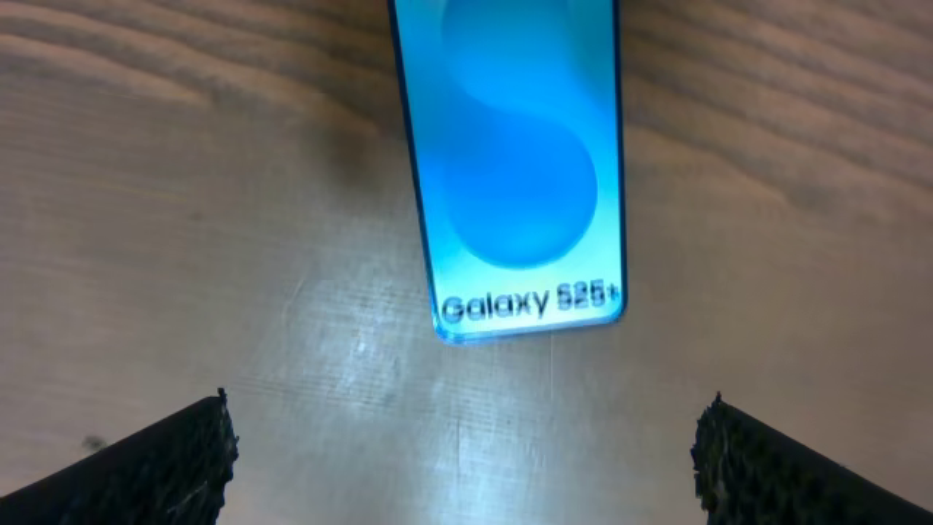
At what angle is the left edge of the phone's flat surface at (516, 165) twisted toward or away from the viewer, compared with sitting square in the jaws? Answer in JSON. {"direction": "toward", "degrees": 2}
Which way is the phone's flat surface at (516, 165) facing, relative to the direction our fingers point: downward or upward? up
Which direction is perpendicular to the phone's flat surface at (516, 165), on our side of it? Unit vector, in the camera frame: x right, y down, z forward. (0.03, 0.27, -0.96)
